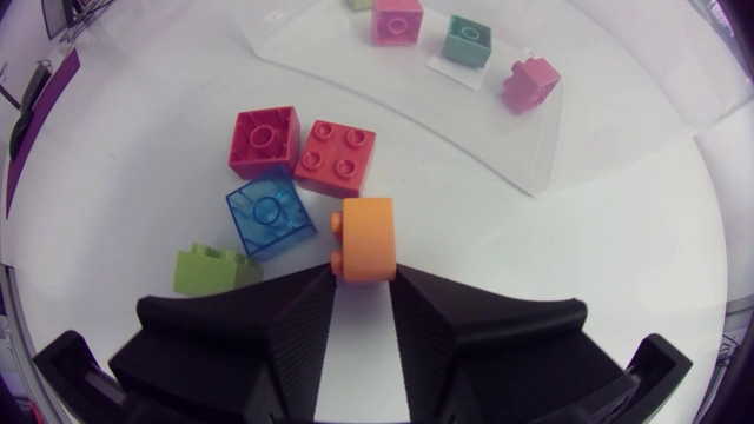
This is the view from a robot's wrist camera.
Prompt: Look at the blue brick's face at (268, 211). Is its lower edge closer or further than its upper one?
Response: closer

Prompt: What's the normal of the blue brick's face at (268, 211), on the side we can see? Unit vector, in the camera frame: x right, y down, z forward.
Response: x=0.14, y=-0.23, z=-0.96

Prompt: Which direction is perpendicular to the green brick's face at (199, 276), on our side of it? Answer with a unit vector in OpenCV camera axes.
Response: x=0.07, y=-0.26, z=-0.96

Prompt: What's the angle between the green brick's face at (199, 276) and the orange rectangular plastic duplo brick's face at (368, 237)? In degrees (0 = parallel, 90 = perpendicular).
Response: 2 degrees

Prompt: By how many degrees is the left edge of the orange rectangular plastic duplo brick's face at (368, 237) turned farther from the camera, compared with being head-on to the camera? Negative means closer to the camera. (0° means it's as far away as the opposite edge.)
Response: -3

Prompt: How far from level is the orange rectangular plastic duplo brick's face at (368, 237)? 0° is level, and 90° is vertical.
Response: 2 degrees

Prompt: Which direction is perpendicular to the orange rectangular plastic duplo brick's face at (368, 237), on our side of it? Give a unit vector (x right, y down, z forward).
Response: x=0.08, y=-0.23, z=-0.97

